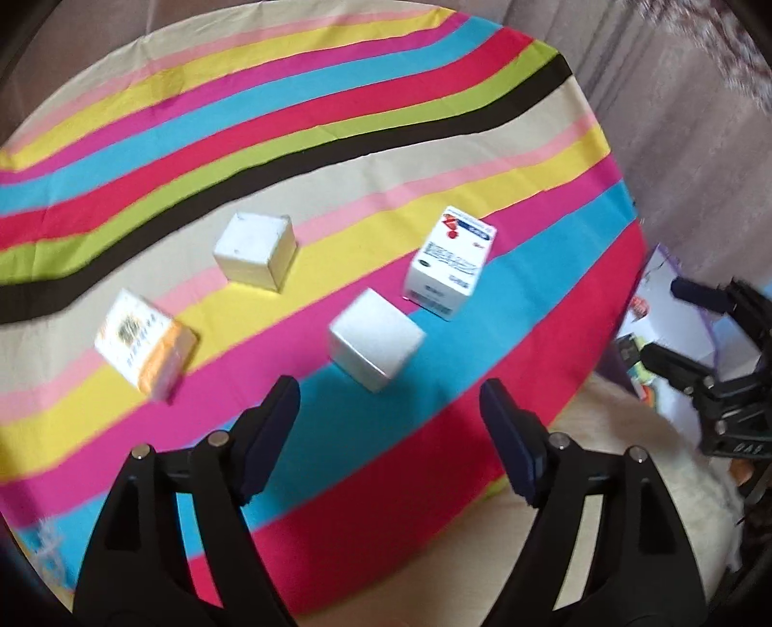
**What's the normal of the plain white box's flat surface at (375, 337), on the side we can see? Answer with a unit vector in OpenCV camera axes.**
(0.16, -0.40, -0.90)

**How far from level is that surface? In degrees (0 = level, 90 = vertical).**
2 degrees

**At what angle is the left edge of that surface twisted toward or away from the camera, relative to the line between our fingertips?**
9 degrees toward the camera

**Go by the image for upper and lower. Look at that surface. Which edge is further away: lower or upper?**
the upper edge

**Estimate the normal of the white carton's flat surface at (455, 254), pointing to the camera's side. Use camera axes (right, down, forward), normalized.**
(0.14, -0.41, -0.90)

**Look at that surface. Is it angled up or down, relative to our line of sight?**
up

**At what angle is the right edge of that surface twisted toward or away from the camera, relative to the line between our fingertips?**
8 degrees away from the camera

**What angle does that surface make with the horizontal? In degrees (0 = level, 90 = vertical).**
1 degree

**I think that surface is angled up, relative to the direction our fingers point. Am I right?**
yes

